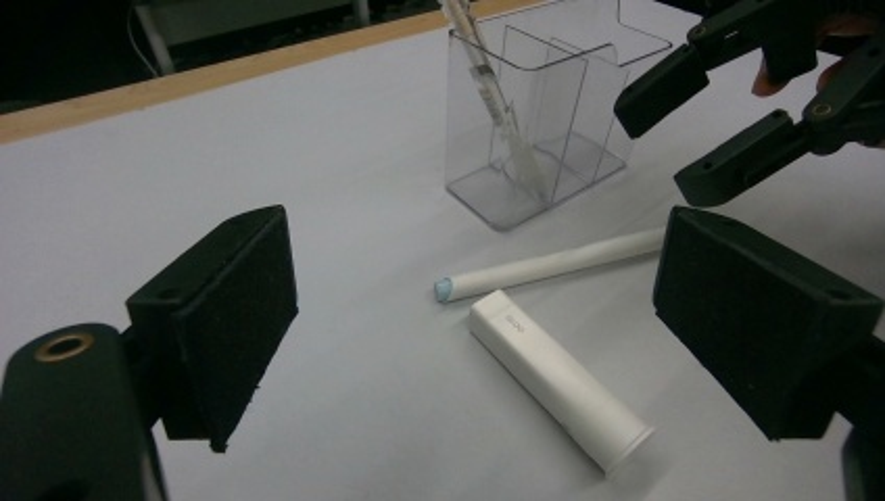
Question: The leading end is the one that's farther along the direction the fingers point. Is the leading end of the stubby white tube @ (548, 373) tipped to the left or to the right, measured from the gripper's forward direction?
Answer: Left.

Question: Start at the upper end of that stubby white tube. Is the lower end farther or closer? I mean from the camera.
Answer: Closer.

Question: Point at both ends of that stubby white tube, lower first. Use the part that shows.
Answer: (628, 457) and (479, 300)

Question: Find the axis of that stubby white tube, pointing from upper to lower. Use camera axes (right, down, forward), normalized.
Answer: x=0.57, y=0.59, z=-0.58

